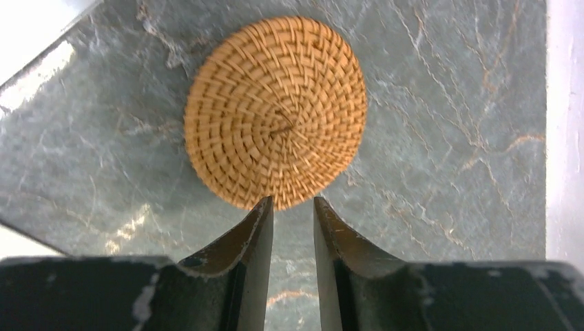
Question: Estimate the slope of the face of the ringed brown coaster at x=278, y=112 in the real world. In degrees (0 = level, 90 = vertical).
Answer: 3°

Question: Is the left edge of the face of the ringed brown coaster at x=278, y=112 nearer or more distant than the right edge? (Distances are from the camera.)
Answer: Nearer

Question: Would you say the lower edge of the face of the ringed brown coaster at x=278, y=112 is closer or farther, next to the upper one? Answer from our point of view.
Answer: Farther

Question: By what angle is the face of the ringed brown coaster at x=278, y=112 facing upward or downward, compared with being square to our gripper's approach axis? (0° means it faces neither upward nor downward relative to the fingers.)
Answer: Upward by 26°

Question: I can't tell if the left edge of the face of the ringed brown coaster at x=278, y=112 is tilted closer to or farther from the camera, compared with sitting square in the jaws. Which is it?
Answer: Closer to the camera

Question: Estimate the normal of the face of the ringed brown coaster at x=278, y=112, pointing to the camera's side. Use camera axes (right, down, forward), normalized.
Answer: (0.45, 0.36, -0.82)

